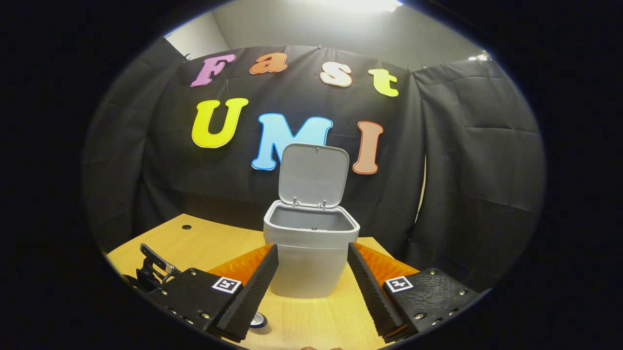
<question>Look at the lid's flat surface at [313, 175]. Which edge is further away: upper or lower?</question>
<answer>The lower edge</answer>
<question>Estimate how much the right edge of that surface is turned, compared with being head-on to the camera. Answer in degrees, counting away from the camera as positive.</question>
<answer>4</answer>
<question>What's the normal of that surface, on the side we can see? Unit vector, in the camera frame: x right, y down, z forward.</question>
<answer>(0.05, 0.23, -0.97)</answer>
